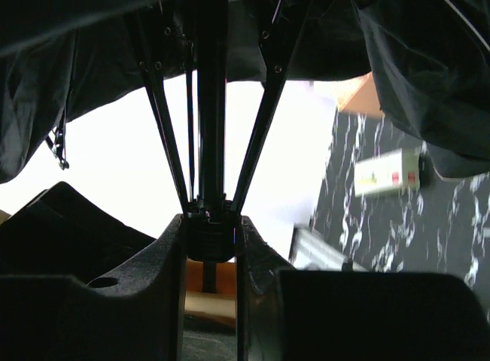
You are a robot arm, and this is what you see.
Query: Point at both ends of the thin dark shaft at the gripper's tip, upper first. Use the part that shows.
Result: (212, 0) and (211, 216)
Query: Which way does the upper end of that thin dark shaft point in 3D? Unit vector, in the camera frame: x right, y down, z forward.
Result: x=0.04, y=-0.95, z=-0.31
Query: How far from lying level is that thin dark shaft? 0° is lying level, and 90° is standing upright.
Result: 10°
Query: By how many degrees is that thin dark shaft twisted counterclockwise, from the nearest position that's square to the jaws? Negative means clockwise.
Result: -2
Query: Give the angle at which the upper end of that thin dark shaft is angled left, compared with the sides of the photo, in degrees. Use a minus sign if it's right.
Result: 0
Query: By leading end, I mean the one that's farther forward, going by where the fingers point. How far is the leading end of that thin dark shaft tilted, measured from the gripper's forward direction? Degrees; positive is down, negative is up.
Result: -59
